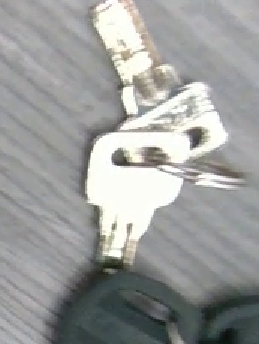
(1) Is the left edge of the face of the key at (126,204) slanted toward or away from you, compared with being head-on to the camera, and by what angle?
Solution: 25° toward
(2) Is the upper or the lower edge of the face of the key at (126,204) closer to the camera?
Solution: upper
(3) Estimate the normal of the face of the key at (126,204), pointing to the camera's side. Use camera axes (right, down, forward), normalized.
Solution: (0.41, 0.24, -0.88)
